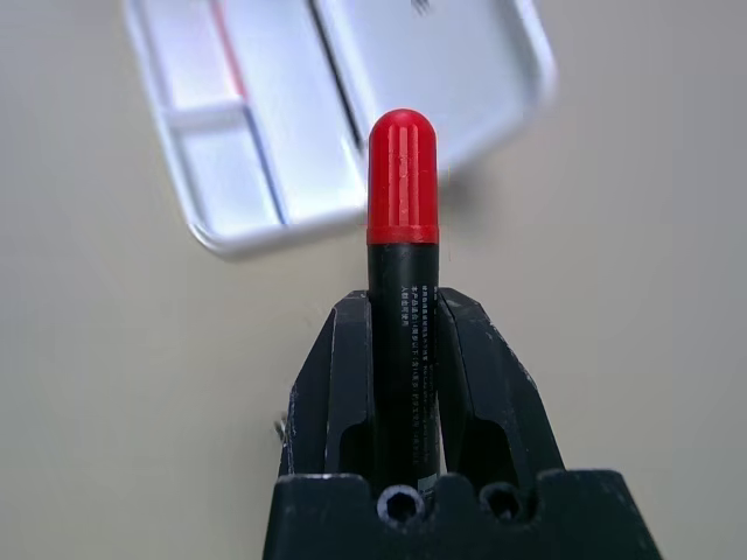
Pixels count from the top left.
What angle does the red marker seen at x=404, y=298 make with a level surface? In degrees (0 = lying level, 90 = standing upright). 6°
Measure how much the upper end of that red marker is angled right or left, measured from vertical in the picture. 0°
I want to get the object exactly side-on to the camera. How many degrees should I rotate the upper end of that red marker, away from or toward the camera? Turn it toward the camera by 3°
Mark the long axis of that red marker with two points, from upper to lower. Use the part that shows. x=403, y=110 and x=405, y=492
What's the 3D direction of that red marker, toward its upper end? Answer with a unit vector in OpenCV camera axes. [0.00, -1.00, 0.09]
